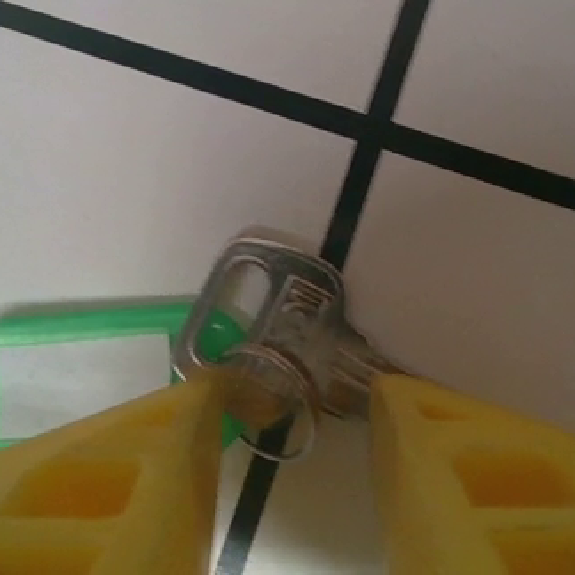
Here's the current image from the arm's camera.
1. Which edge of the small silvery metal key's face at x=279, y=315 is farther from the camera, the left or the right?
The left edge
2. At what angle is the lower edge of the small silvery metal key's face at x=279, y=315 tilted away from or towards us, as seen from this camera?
6° away from us
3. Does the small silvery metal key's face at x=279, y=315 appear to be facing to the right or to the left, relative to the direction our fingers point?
To the left
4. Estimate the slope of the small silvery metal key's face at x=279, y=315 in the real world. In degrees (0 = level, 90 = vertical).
6°
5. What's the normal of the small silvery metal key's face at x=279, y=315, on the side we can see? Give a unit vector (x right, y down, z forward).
(-0.20, 0.06, -0.98)
